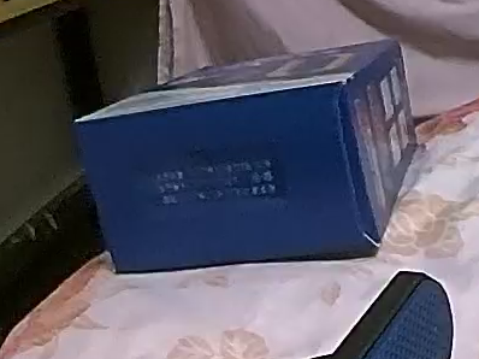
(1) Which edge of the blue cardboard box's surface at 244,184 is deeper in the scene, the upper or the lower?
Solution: Lower
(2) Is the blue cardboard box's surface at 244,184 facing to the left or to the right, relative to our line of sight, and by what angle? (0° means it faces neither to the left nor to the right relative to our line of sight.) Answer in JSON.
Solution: {"direction": "left", "degrees": 19}
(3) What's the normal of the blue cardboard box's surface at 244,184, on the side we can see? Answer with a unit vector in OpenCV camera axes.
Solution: x=-0.32, y=0.31, z=-0.89
